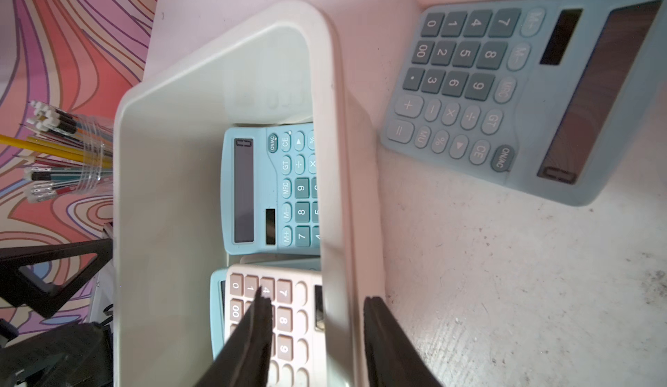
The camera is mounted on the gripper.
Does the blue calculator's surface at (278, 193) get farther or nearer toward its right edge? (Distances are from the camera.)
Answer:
Nearer.
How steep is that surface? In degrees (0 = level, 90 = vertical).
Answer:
16°.
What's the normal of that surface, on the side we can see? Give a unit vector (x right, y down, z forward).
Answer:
[-0.19, 0.03, -0.98]
